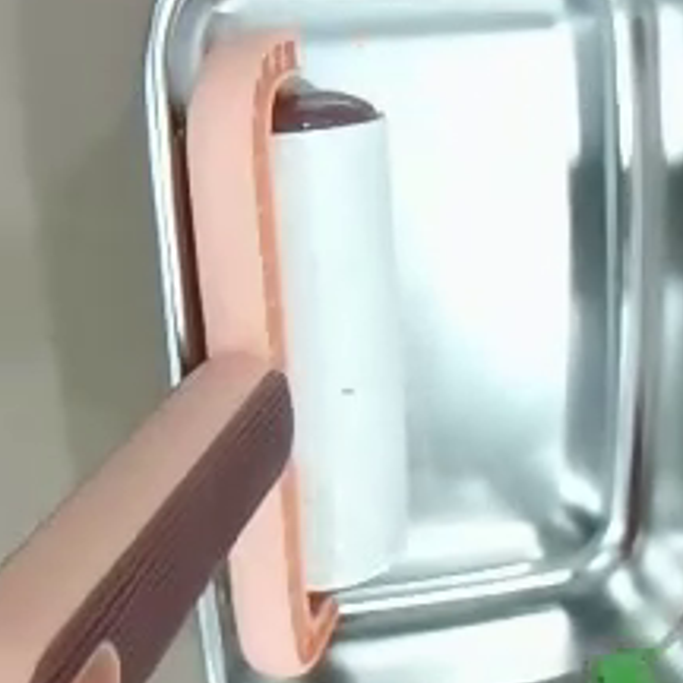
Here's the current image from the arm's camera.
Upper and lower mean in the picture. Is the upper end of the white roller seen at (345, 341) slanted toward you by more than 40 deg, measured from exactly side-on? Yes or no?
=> no
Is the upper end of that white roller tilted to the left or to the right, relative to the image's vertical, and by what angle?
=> 5 deg left
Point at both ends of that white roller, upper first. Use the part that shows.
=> (324, 95) and (363, 586)
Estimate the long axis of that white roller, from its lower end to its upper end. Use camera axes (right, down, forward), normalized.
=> x=-0.08, y=-0.94, z=-0.33
